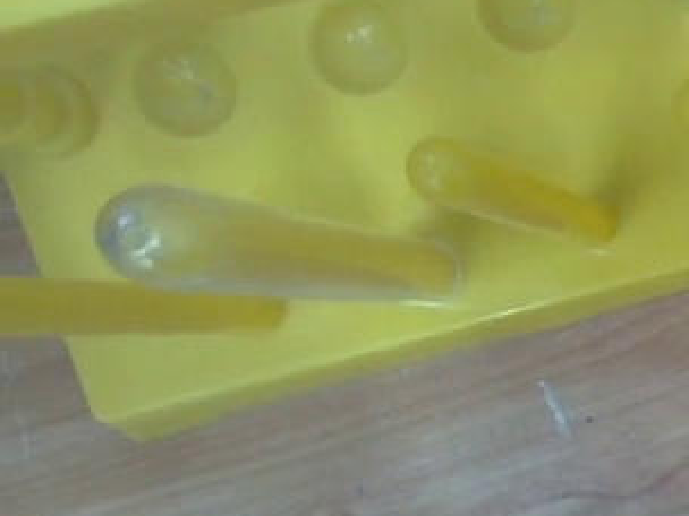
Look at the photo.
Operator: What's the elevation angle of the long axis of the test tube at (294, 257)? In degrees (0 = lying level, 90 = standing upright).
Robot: 87 degrees
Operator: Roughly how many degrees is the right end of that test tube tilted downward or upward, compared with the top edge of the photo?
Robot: downward by 7 degrees
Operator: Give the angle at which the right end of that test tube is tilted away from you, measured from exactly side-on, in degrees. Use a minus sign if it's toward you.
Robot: 59
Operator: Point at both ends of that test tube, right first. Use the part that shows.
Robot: (459, 278) and (95, 231)
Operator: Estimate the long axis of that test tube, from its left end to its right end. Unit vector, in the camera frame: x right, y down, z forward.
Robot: x=0.50, y=0.06, z=0.86
